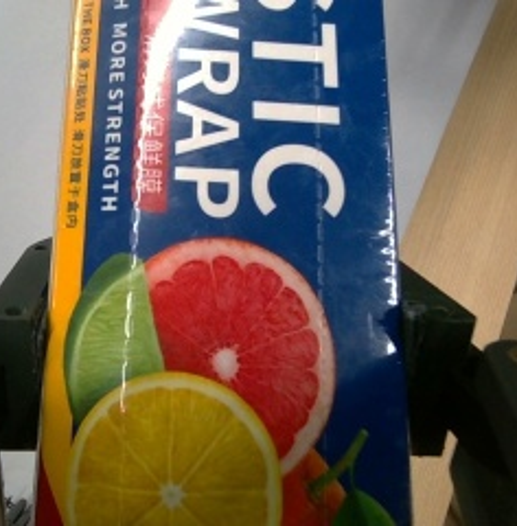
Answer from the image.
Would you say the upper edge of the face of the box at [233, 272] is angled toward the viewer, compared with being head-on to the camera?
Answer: no
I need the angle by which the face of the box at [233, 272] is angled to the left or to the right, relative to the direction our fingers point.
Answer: 0 degrees
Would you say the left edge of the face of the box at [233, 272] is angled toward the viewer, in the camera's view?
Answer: yes
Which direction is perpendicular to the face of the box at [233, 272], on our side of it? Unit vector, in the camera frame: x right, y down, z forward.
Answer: (0.21, -0.21, -0.96)
